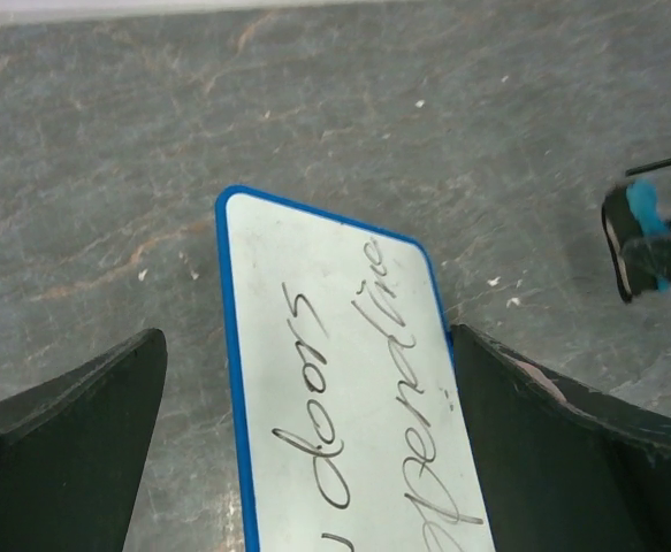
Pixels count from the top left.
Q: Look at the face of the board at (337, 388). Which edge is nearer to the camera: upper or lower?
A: the lower edge
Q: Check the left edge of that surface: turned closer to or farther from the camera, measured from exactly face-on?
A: closer to the camera
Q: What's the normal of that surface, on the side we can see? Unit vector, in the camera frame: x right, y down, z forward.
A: [0.69, -0.36, -0.63]
